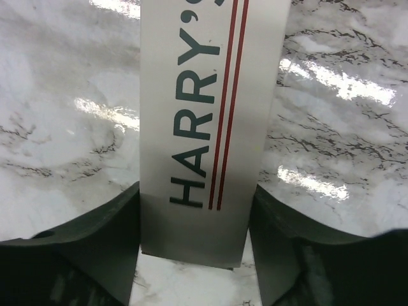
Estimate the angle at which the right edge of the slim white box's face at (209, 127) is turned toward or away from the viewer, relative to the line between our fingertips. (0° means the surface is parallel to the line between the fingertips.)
toward by 6°
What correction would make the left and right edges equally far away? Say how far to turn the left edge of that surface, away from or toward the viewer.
turn it toward the viewer by 5°
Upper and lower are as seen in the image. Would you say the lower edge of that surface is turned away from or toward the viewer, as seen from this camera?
away
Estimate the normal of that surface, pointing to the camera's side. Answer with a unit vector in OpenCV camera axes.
(-0.10, 0.31, -0.94)
